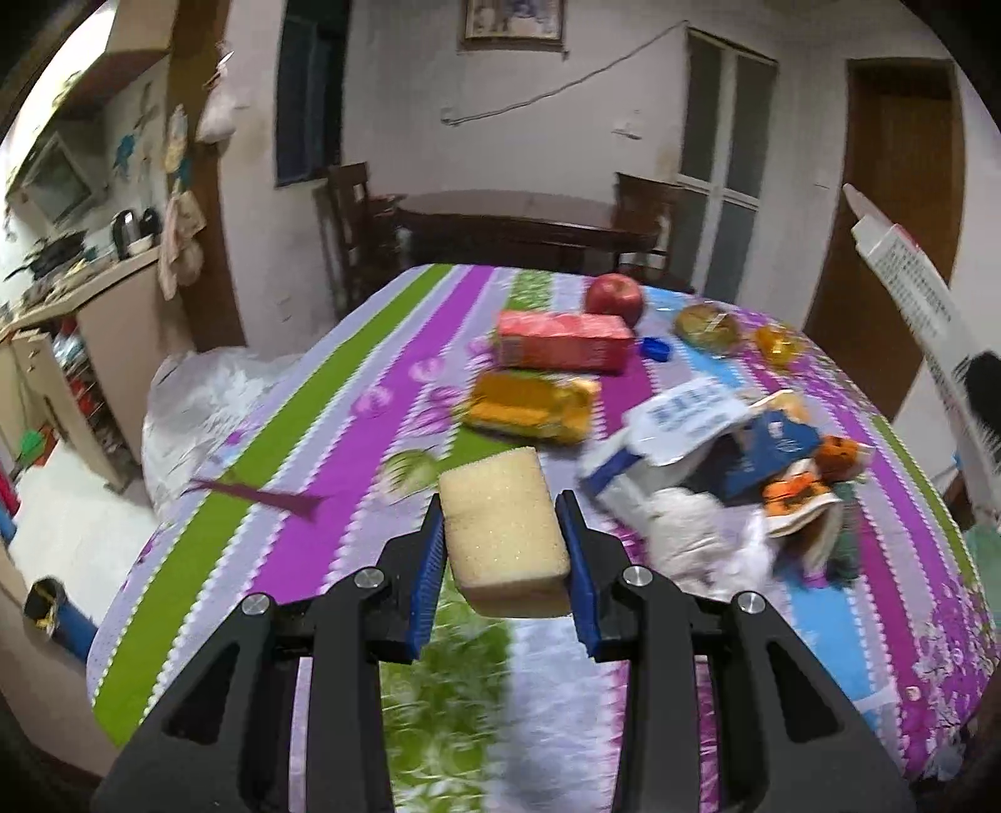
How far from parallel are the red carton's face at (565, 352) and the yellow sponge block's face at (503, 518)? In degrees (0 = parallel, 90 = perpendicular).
81 degrees
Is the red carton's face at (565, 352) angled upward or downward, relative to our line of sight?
down
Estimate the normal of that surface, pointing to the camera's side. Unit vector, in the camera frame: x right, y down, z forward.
[0.03, 0.53, -0.85]
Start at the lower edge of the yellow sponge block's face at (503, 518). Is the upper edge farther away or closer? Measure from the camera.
farther away
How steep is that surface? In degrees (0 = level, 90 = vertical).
15 degrees
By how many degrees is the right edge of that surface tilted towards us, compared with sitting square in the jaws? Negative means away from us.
11
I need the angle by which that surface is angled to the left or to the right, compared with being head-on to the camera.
13 degrees left
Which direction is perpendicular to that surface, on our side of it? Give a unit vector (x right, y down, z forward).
[-0.19, -0.74, -0.65]
